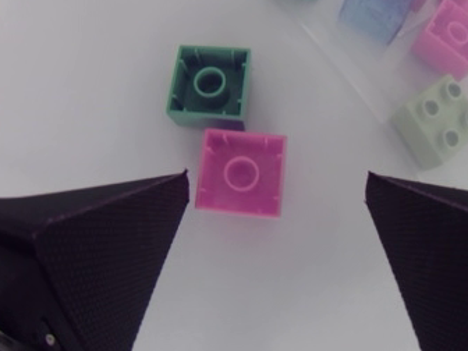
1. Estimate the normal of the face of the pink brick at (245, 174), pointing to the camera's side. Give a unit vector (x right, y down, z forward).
[-0.18, -0.13, -0.98]
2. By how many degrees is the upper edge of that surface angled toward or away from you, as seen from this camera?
Away by 8 deg.
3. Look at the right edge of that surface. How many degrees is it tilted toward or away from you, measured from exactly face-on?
Toward by 8 deg.
